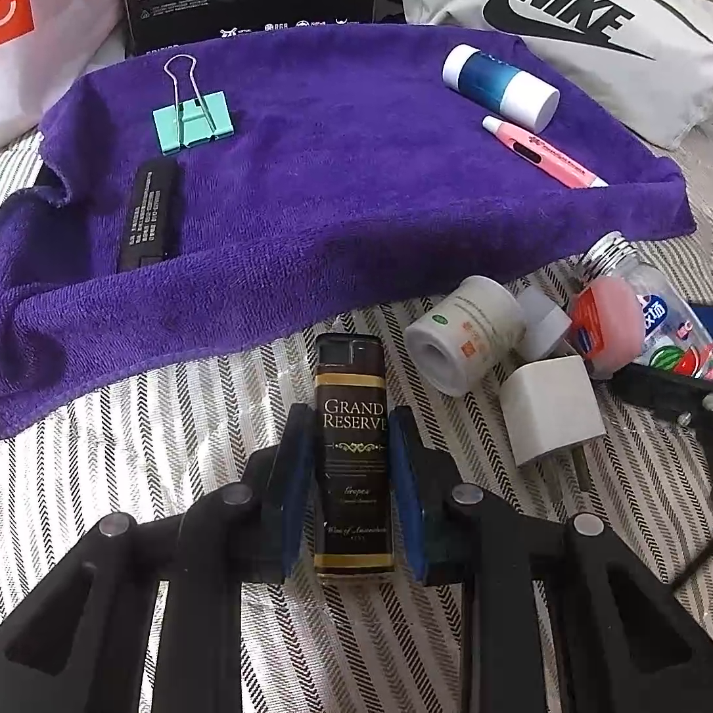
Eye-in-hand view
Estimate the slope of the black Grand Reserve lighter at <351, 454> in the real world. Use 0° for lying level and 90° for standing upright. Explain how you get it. Ends: lower <356, 574>; upper <347, 333>
Axis, upper to lower (right, down, forward): [0.04, 0.92, -0.38]
Up: [0.06, -0.42, -0.91]
Result: 2°.
